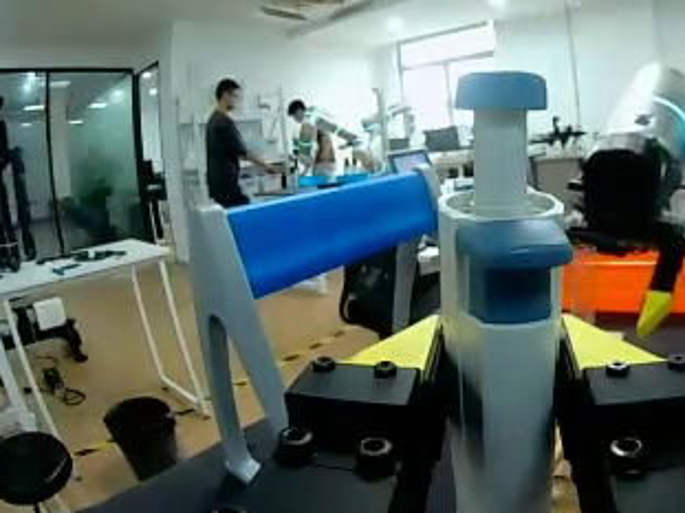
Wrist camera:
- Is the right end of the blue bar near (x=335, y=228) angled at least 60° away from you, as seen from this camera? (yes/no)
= no
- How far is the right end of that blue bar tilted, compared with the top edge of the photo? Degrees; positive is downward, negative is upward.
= -17
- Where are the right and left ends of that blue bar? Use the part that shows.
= (x=432, y=199) and (x=239, y=256)
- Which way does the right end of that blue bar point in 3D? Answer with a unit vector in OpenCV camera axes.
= (0.69, -0.26, 0.68)
